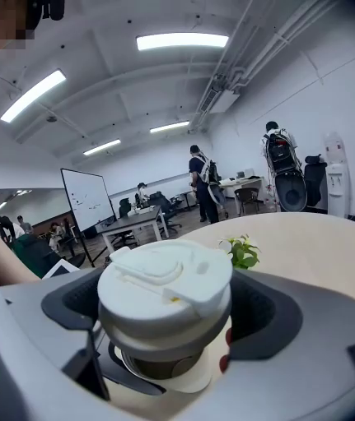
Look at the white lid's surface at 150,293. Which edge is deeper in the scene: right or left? left
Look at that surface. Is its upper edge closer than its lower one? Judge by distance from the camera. no
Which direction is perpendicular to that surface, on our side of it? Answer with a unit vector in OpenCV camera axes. x=-0.07, y=-0.84, z=-0.54
